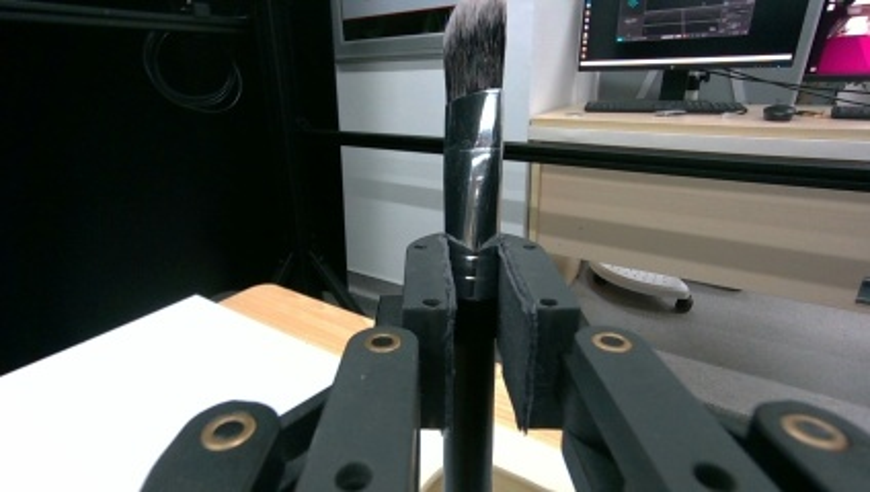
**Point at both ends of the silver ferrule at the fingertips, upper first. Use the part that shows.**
column 475, row 91 and column 471, row 298

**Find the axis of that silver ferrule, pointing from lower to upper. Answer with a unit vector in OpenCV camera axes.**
(0.01, -0.98, -0.17)

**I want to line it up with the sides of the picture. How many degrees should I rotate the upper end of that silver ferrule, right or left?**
Turn it left by 1°.

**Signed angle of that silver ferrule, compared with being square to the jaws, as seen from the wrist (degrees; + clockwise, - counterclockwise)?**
0

